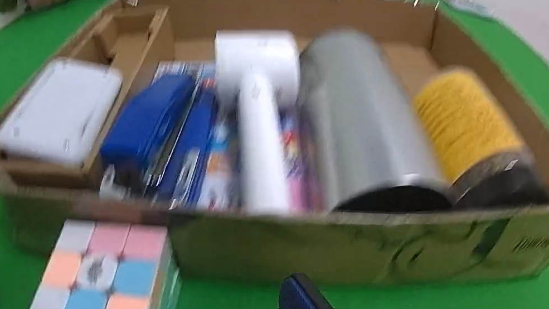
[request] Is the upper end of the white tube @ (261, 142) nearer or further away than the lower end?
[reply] Further away
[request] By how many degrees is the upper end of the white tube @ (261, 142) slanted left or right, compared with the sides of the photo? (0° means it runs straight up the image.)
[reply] 4° left
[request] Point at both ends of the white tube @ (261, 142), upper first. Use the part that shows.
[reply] (255, 69) and (264, 214)
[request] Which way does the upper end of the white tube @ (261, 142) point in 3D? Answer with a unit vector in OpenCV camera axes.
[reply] [-0.06, -0.77, 0.64]
